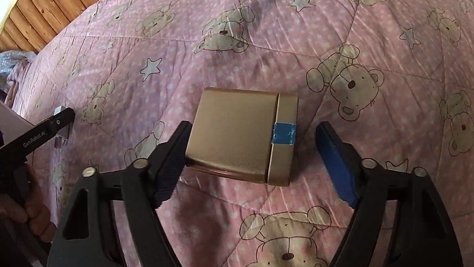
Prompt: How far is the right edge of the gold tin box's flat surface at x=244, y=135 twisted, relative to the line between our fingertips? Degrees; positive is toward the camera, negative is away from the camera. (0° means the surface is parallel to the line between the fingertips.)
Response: 12

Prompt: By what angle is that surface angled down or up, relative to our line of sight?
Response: 14° up

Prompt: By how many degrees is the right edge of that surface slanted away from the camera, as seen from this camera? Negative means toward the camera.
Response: -15

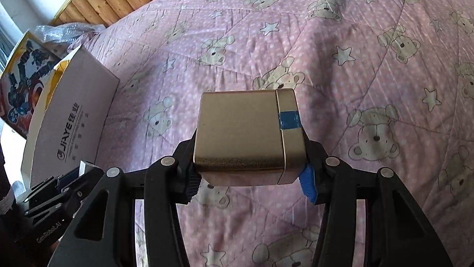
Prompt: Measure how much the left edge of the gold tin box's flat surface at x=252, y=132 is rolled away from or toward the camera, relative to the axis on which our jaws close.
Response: 4° away from the camera

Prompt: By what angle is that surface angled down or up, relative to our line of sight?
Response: 23° up

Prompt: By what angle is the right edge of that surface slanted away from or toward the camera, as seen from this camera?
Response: 3° toward the camera

